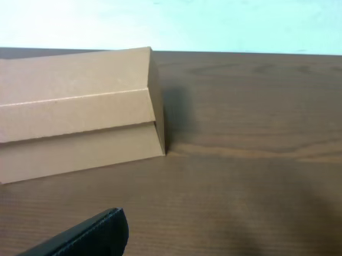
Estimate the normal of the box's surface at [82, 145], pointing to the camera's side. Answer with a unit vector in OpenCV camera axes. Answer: [0.05, 0.66, -0.75]
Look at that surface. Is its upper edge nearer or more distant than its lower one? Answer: Nearer
